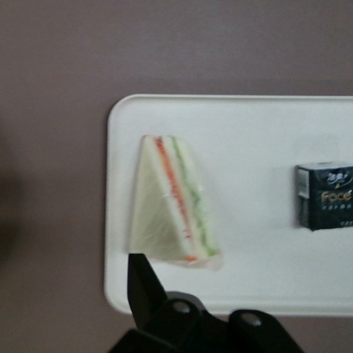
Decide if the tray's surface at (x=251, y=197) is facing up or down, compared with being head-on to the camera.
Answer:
down
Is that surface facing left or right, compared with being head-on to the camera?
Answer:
right
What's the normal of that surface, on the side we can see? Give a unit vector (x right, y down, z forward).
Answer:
x=0.28, y=0.19, z=-0.94
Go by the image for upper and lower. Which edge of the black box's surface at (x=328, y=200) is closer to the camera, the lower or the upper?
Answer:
upper
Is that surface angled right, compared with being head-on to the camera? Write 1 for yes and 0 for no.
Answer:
1
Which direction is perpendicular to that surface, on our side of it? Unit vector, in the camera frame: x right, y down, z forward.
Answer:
x=0.25, y=0.17, z=-0.95
